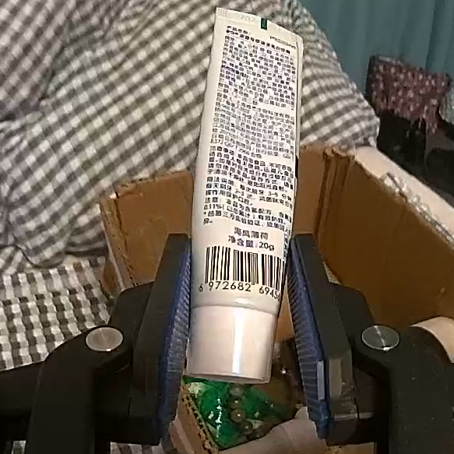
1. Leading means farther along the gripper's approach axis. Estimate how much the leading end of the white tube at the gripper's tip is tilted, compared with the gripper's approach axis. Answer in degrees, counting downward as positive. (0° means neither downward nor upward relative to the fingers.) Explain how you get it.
Ends: upper (259,12); lower (229,380)
Axis, lower to upper (right, down, forward): (0.09, -0.95, 0.31)
Fingers: (0.01, -0.46, 0.89)
Result: -45
